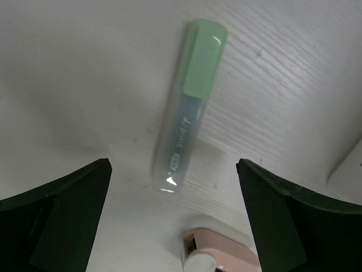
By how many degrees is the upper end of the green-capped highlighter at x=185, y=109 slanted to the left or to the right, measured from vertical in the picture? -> 15 degrees to the right
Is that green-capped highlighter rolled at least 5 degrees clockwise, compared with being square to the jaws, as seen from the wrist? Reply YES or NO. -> YES
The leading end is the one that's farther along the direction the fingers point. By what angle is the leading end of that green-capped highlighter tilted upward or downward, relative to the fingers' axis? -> 61 degrees upward
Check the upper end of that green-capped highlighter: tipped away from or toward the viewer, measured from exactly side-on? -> toward the viewer
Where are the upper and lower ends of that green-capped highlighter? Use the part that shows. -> x=210, y=20 and x=163, y=191
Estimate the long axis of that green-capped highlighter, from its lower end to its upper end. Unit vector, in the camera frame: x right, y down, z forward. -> [0.25, -0.90, -0.34]
